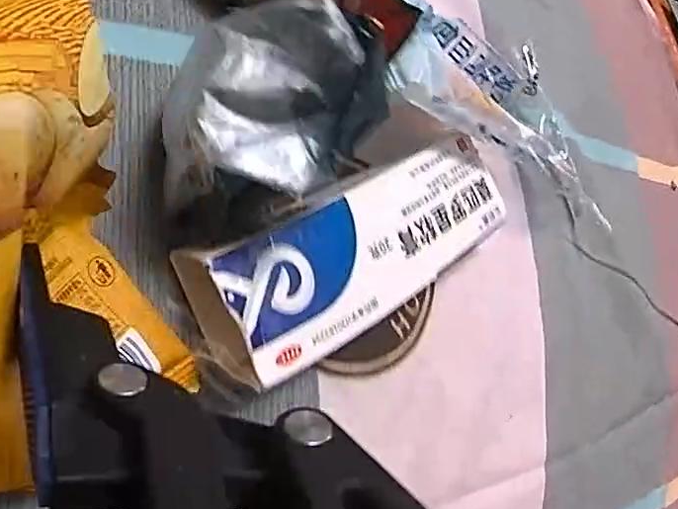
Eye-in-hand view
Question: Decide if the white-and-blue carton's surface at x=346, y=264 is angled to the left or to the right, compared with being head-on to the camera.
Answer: Right

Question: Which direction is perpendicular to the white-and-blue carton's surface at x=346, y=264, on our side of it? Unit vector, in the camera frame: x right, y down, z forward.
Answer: (0.55, -0.27, -0.79)

